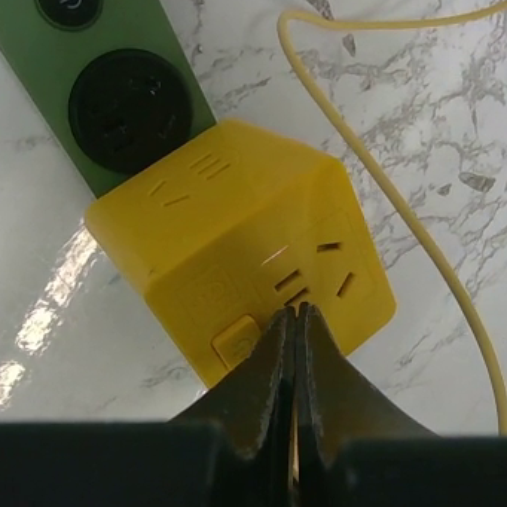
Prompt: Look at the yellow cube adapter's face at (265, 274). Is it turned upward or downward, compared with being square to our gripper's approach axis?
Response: Up

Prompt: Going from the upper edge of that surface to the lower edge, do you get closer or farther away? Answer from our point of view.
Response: Farther away

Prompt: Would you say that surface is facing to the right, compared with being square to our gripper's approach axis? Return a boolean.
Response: True

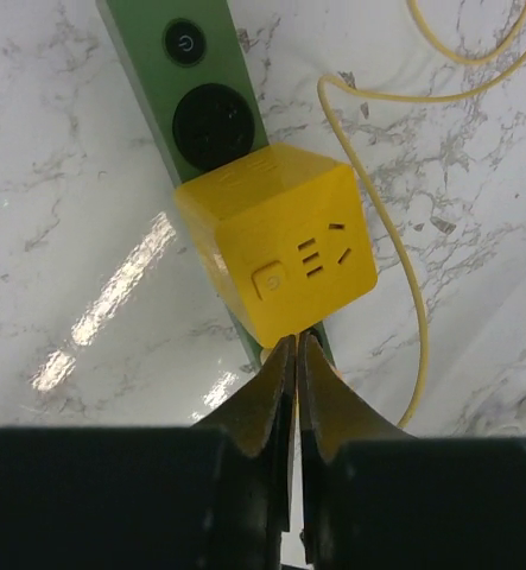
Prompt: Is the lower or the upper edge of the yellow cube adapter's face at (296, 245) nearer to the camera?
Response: Upper

